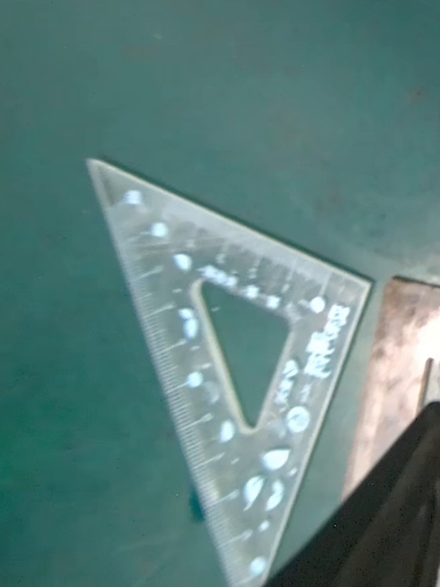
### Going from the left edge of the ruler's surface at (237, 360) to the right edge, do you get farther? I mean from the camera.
Nope

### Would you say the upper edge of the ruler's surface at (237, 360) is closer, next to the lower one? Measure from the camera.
Yep

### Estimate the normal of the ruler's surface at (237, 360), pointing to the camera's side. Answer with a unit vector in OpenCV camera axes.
[-0.69, 0.13, -0.72]

